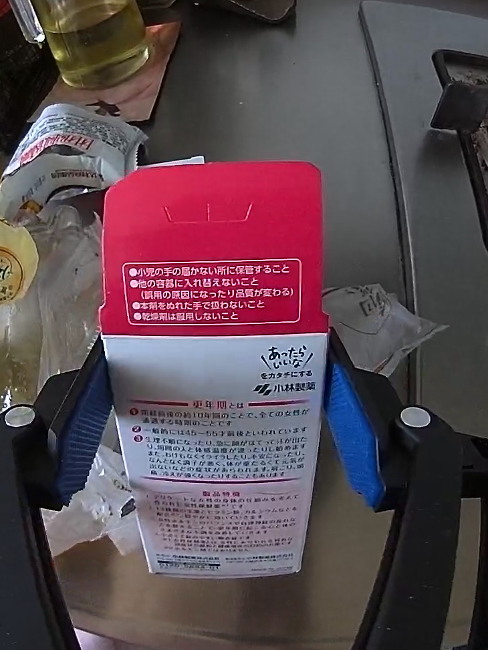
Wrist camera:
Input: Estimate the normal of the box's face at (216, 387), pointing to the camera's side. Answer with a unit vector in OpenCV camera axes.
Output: x=0.02, y=0.36, z=-0.93
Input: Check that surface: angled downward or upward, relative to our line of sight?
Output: Down
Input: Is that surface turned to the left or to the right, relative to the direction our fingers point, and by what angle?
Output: 3 degrees left
